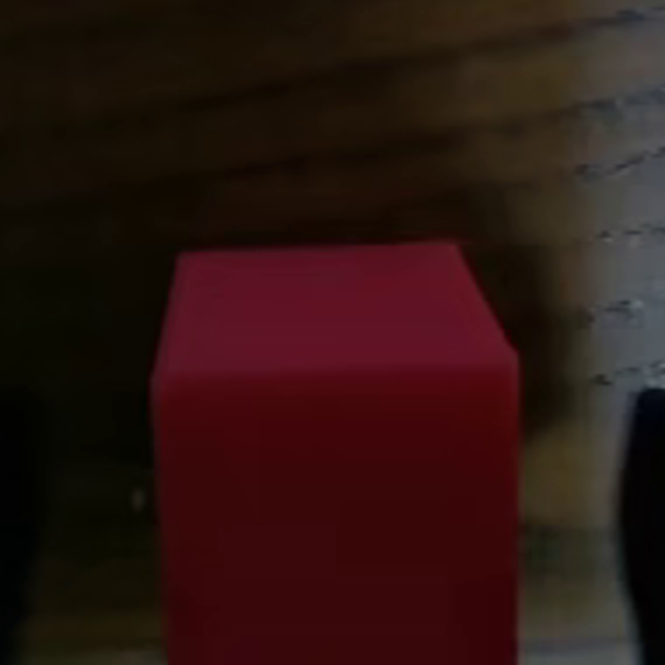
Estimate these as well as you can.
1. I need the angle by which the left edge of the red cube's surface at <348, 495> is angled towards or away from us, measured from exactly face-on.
towards by 4°
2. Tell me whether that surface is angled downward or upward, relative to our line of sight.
down
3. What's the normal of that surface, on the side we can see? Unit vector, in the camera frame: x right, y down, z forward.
[0.05, 0.33, -0.94]
